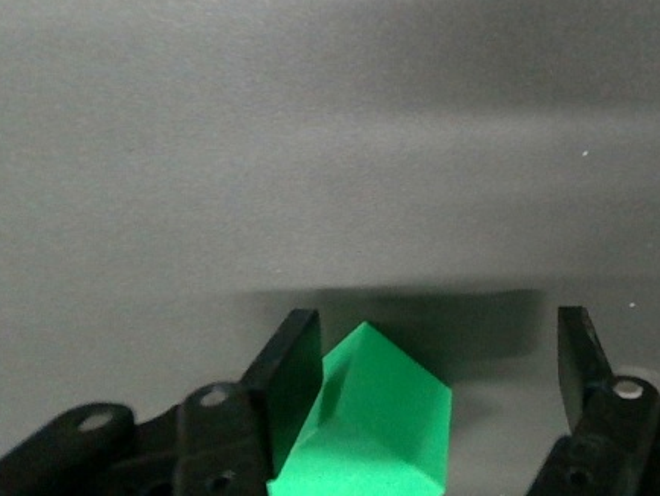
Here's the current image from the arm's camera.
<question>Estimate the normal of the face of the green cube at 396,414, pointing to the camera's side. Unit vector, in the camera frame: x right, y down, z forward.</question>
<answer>[0.60, -0.64, -0.47]</answer>
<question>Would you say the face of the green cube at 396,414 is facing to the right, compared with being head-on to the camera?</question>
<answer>yes</answer>
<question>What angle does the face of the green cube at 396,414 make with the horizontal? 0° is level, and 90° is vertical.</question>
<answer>88°</answer>
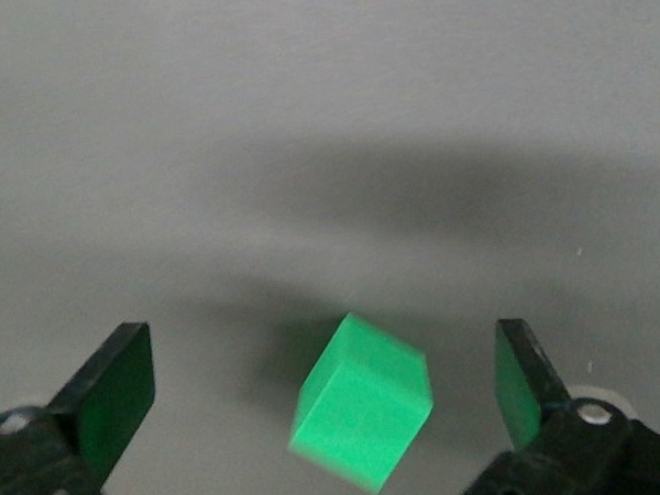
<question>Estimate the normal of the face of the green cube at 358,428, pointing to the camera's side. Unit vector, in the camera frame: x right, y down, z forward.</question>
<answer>[-0.10, 0.29, -0.95]</answer>
